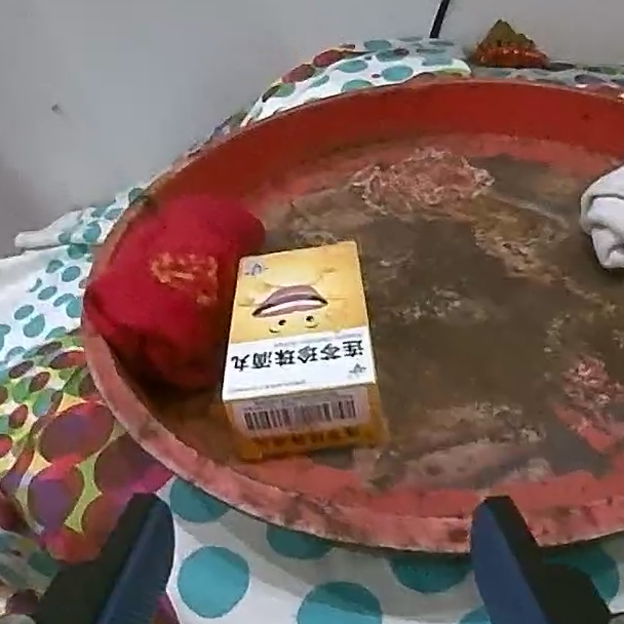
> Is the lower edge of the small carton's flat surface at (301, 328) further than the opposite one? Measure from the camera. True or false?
False
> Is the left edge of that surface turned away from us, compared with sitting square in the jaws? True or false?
True
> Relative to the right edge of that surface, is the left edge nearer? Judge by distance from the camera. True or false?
False
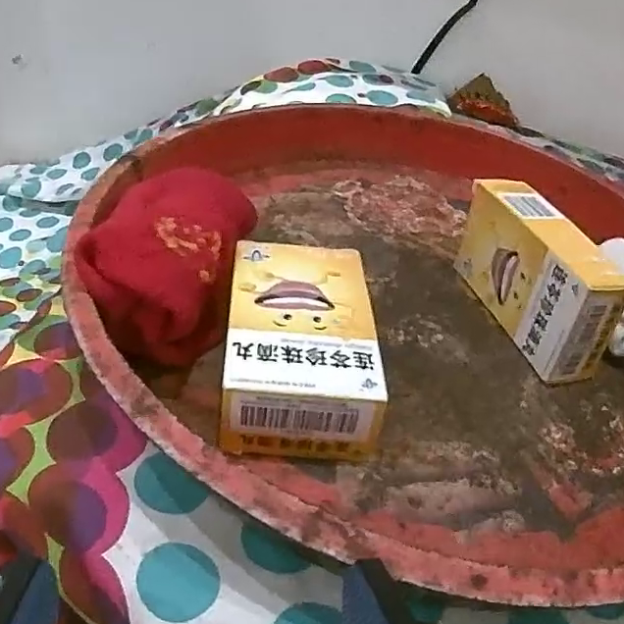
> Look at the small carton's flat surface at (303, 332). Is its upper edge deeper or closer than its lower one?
Deeper
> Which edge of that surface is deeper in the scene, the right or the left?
The right edge
